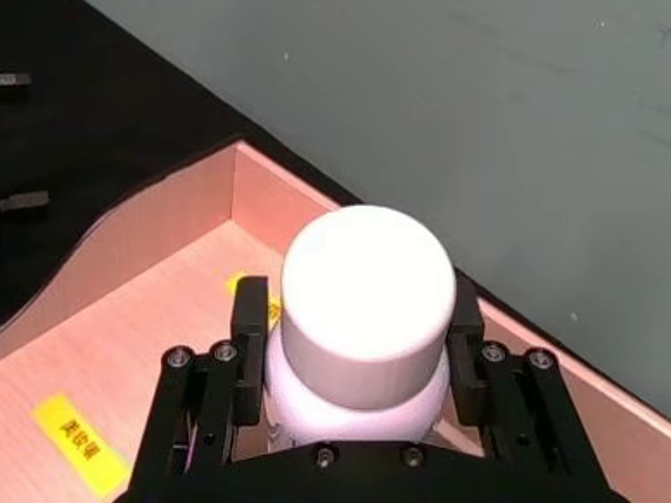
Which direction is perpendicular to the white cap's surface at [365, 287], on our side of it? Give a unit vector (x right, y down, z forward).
(0.03, -0.66, -0.75)
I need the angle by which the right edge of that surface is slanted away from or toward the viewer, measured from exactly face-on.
away by 4 deg
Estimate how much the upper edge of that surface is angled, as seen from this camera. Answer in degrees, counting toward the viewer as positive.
-38
